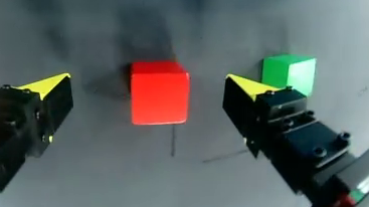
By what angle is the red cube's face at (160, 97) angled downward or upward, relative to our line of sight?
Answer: 22° down
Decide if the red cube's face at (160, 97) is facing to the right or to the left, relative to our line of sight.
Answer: Right
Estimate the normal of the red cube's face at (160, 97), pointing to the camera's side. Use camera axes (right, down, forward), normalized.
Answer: x=0.24, y=0.39, z=-0.89
